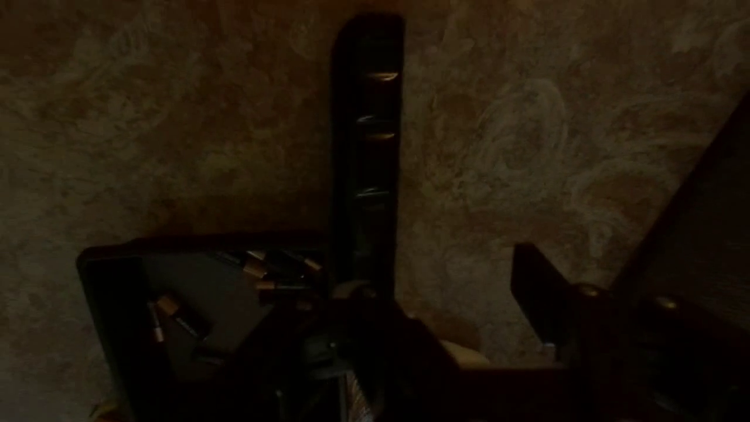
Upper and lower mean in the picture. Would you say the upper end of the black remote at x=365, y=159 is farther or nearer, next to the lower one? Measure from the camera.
nearer

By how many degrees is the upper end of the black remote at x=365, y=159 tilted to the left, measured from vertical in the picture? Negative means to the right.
-1

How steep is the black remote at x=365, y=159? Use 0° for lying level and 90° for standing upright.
7 degrees

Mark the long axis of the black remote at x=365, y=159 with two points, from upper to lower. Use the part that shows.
x=368, y=12 and x=362, y=294

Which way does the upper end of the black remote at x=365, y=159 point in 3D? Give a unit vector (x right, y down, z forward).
(0.03, -0.96, -0.26)

